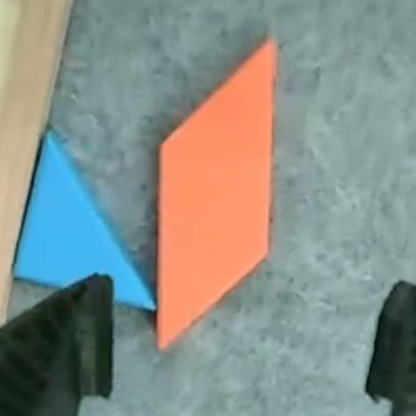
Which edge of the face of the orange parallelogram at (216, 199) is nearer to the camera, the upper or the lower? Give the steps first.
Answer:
Normal (right, down, forward): [0.07, 0.20, -0.98]
Result: upper
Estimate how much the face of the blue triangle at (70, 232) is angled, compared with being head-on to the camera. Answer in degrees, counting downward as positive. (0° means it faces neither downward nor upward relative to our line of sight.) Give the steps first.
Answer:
Normal (right, down, forward): [0.05, 0.18, -0.98]
Result: 12
